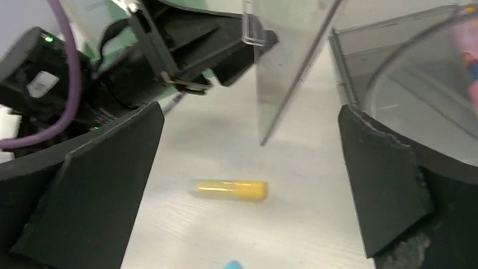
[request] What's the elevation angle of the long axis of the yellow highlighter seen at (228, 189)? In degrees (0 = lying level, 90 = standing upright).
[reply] 7 degrees
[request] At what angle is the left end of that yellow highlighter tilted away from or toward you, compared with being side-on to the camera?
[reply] 33 degrees away
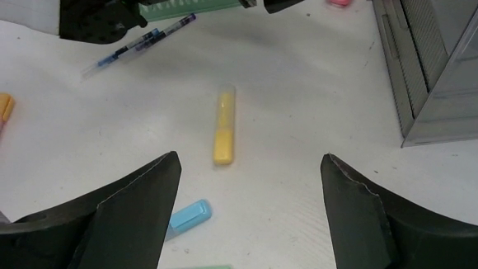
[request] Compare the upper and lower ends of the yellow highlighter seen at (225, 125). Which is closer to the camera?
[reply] Lower
